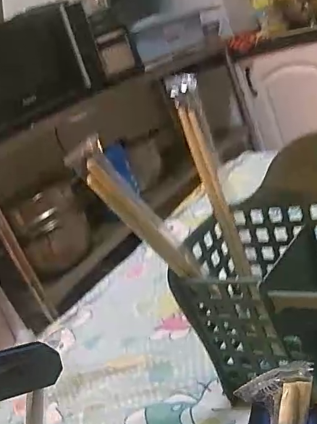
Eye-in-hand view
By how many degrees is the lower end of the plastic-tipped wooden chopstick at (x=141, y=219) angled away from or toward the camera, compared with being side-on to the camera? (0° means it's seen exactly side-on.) away from the camera by 20 deg
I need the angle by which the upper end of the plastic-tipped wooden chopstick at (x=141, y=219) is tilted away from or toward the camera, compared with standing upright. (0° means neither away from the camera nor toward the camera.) toward the camera by 1 deg
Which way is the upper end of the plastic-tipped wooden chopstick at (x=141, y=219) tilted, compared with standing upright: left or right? left
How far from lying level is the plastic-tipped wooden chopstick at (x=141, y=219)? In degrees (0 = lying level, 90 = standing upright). 74 deg
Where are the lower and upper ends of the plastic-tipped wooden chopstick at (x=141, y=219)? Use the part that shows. (x=196, y=280) and (x=88, y=159)
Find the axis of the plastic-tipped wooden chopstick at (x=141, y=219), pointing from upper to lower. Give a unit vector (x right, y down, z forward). (0.62, 0.71, 0.34)
